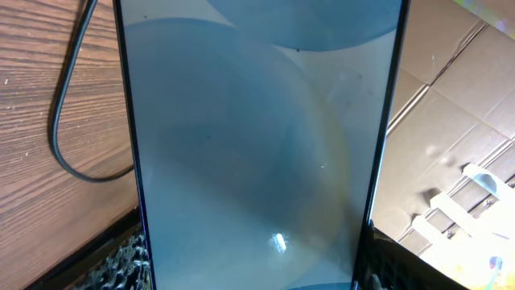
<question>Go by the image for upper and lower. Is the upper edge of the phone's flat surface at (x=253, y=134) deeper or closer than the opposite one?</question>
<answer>Closer</answer>
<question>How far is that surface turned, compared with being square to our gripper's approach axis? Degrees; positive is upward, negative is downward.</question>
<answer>8</answer>
